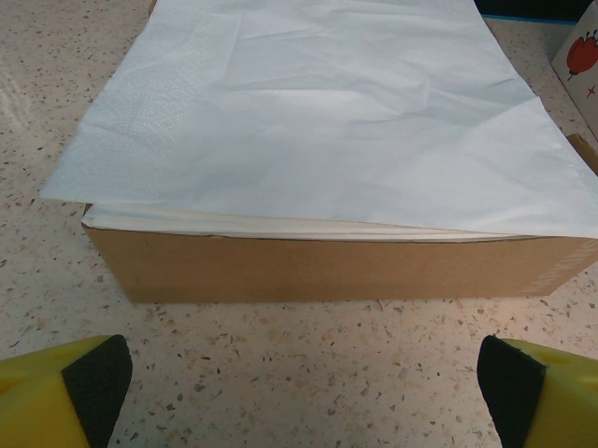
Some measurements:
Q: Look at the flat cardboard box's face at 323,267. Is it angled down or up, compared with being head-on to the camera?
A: Down.
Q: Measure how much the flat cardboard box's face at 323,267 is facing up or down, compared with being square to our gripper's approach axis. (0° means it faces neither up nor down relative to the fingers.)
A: 28° down.
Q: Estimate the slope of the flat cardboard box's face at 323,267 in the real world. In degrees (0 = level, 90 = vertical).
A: 89°.
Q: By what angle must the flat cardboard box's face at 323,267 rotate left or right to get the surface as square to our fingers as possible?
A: Turn it 4° left.
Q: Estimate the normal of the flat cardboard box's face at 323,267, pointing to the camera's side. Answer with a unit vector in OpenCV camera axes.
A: [0.04, 0.82, -0.57]
